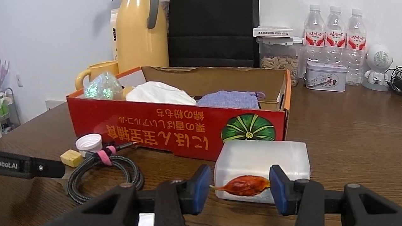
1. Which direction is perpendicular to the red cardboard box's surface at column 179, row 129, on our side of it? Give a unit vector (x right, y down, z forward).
(-0.34, 0.41, -0.85)
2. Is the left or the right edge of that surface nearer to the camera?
right
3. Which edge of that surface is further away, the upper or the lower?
lower
